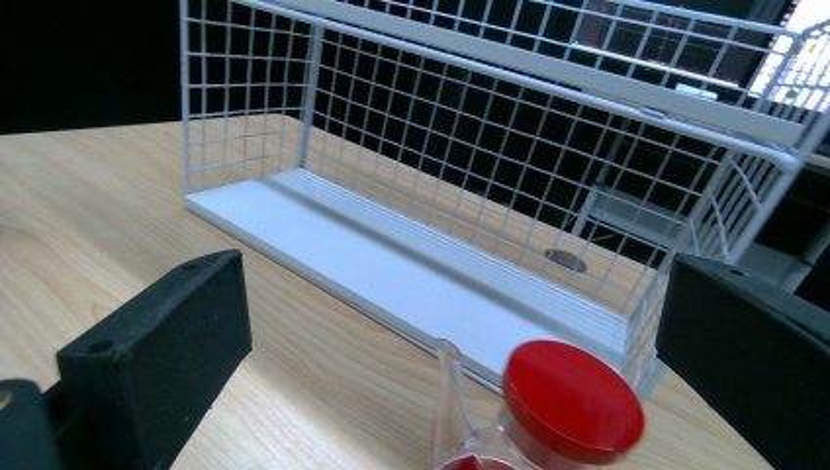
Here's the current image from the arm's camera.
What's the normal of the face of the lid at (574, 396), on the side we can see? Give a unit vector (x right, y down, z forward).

(0.25, -0.83, -0.49)

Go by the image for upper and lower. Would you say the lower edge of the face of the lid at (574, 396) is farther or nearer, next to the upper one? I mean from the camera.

nearer

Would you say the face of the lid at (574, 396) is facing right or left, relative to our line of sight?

right

